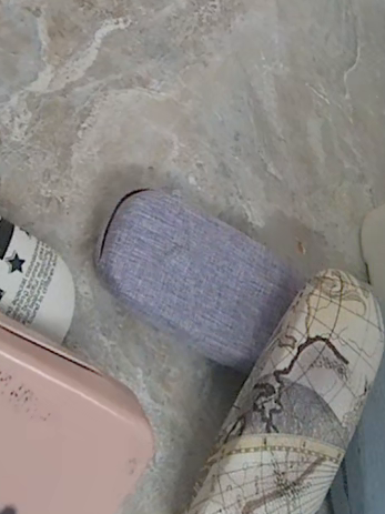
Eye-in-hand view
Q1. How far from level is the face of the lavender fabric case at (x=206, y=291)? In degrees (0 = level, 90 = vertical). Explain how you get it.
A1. Normal (right, down, forward): [0.53, 0.02, -0.85]
Up: [0.60, -0.25, -0.76]
Result: 17°

